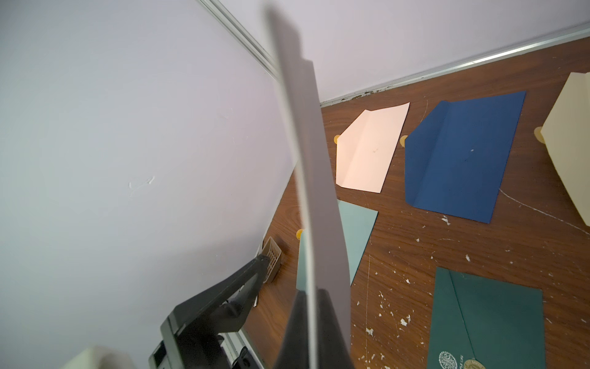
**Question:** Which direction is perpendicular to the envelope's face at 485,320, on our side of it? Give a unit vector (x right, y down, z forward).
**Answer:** (-0.69, -0.49, -0.54)

